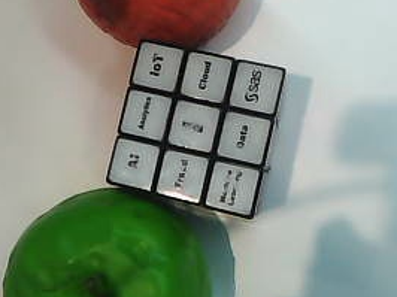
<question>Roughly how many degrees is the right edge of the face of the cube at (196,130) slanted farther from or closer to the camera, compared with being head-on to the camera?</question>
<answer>7 degrees closer</answer>
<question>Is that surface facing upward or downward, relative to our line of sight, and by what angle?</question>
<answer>4 degrees up</answer>
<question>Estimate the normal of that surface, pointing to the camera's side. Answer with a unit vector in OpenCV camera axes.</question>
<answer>x=-0.11, y=-0.05, z=-0.99</answer>
